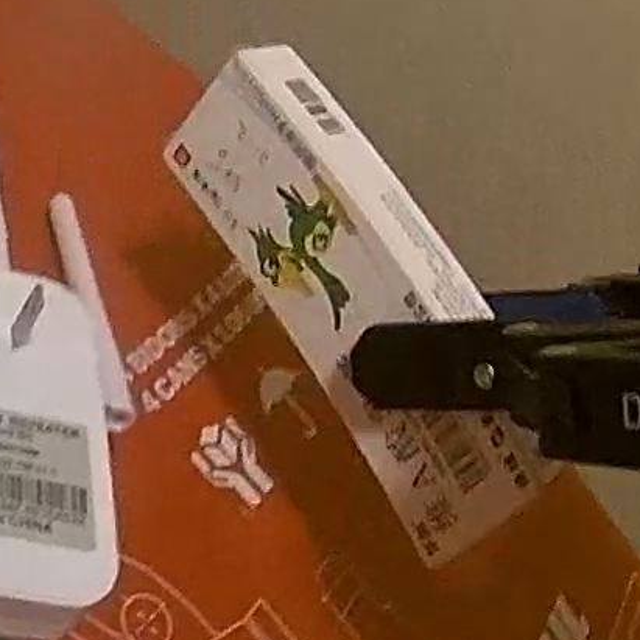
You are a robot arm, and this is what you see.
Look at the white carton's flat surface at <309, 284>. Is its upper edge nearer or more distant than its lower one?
Nearer
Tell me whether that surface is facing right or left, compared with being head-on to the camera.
Left
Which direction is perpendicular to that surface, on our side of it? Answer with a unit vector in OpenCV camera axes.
[-0.53, 0.21, -0.82]
